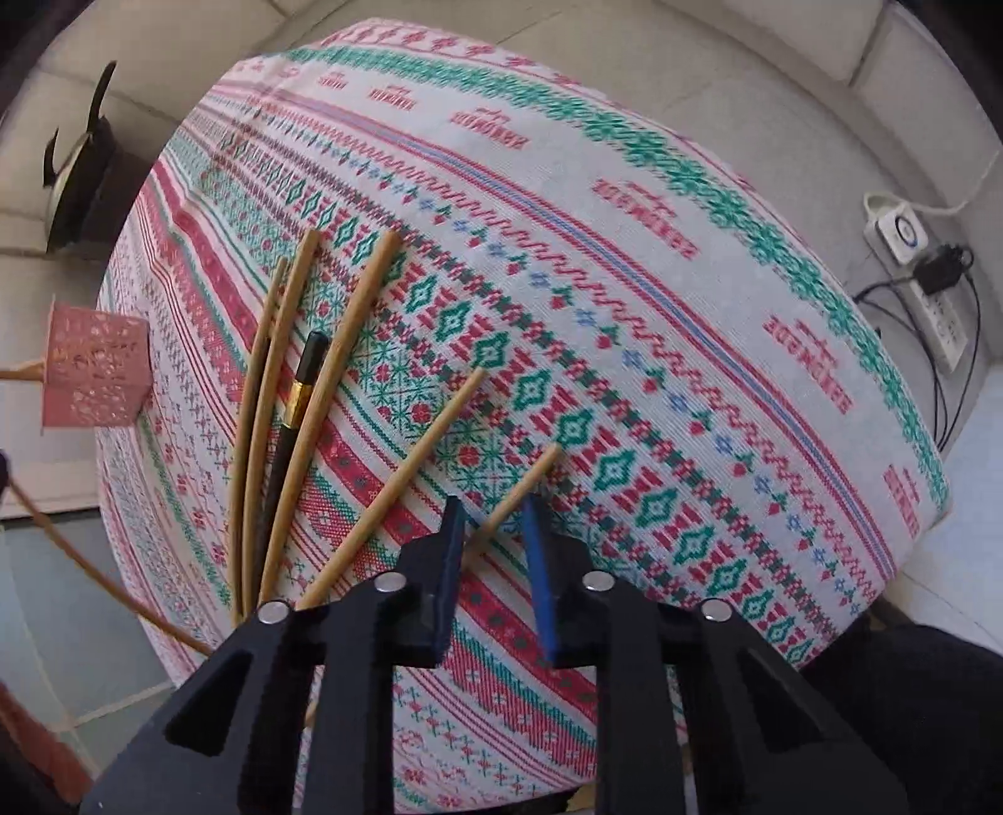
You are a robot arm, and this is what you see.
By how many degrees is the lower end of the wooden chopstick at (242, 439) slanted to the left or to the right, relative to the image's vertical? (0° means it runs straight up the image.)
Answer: left by 7 degrees
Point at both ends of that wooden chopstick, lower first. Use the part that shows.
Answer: (237, 625) and (285, 257)
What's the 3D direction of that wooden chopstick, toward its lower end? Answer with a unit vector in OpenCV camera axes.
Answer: (-0.27, 0.96, 0.05)
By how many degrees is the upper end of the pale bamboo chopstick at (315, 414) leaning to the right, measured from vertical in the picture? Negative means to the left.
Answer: 19
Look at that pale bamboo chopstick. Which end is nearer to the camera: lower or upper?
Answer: upper
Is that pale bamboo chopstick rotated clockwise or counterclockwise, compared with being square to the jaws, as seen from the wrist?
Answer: CW
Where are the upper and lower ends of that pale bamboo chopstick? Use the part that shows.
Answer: (395, 232) and (264, 604)
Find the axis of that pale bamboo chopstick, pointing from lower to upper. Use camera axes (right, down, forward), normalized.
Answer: (0.45, -0.88, -0.13)
